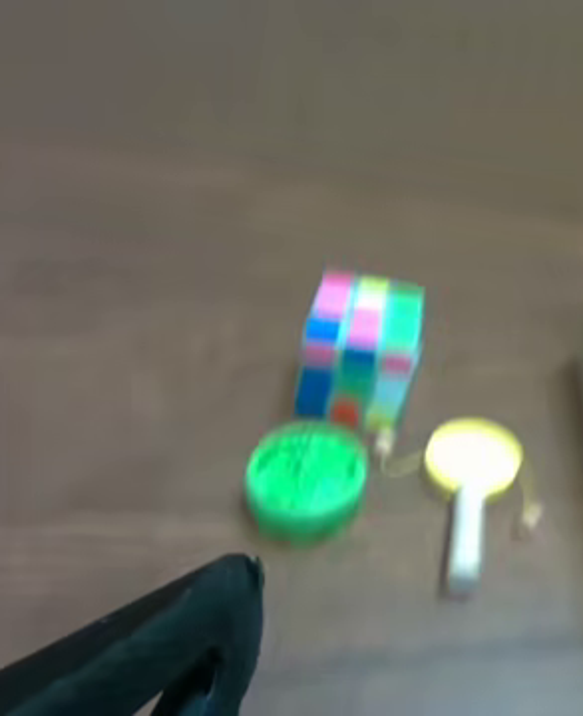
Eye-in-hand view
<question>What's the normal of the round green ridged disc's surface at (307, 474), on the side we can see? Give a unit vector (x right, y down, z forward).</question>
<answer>x=-0.01, y=-0.71, z=-0.71</answer>
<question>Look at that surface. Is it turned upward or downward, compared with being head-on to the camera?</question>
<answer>up</answer>
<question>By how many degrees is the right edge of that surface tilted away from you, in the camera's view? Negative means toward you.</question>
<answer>-1</answer>
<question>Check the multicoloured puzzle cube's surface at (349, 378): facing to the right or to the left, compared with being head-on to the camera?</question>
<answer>left</answer>
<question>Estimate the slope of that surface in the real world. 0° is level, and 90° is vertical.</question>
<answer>90 degrees</answer>
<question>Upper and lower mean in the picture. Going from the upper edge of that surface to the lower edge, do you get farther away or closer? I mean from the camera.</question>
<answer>farther away</answer>
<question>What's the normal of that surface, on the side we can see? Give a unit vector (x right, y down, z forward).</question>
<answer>x=-0.25, y=0.61, z=-0.75</answer>
